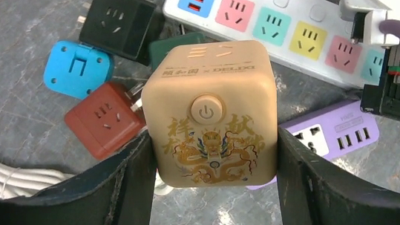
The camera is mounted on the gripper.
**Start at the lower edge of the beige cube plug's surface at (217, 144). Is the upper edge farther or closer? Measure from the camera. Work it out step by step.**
Normal (right, down, forward): x=-0.14, y=0.46, z=-0.88
Result: Closer

